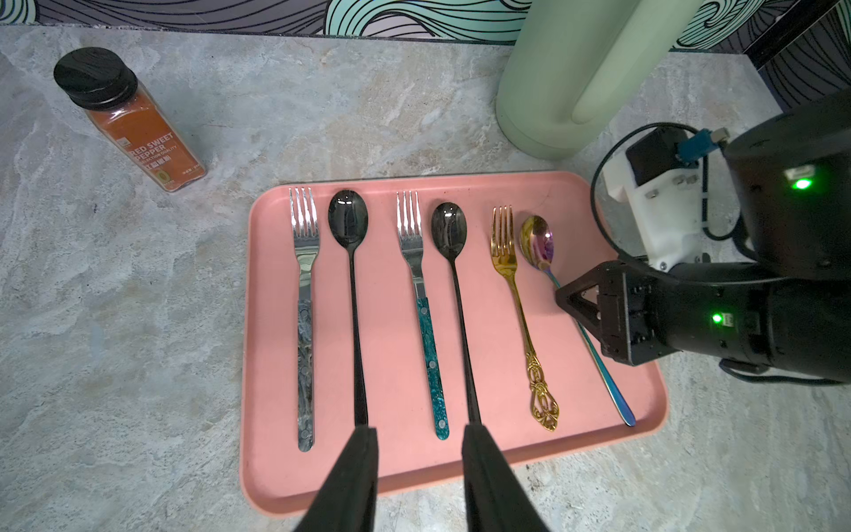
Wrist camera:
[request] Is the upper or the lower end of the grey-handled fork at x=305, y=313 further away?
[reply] upper
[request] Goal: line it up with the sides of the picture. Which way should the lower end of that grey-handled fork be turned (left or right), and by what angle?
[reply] turn it 1° right
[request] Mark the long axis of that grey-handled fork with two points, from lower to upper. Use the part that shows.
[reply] x=304, y=451 and x=306, y=187
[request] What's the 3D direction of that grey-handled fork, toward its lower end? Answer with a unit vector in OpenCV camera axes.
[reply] (0.13, 0.93, -0.35)
